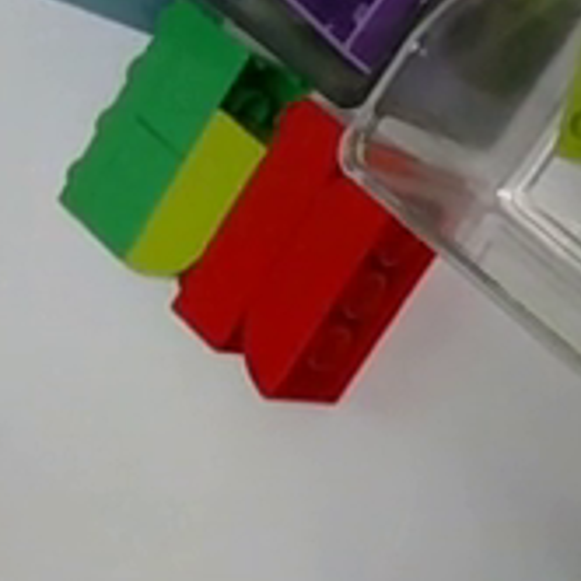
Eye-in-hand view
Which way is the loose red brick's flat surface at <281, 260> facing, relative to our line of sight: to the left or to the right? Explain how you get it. Normal (right, down, forward): x=-0.56, y=-0.11, z=-0.82
Result: left
